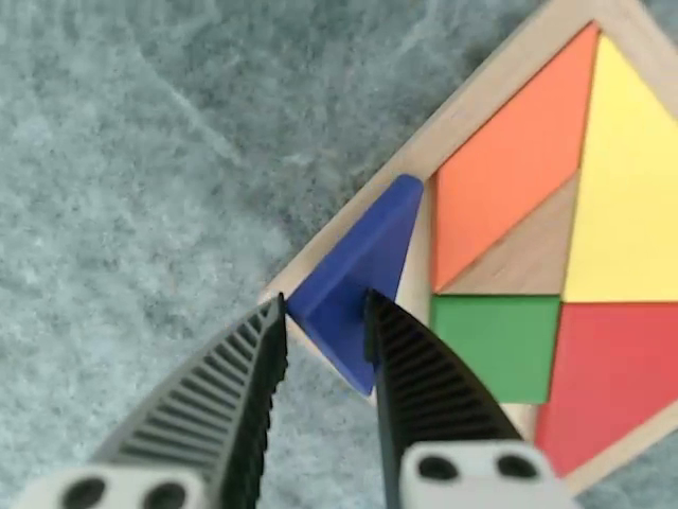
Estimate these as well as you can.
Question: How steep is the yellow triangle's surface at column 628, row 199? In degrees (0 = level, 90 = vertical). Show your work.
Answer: Normal (right, down, forward): (-0.02, 0.36, -0.93)
Up: (0.01, 0.37, -0.93)
Result: 2°

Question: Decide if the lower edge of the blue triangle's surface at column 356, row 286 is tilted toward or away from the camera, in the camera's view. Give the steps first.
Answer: Normal (right, down, forward): (0.60, 0.38, -0.70)
Result: away from the camera

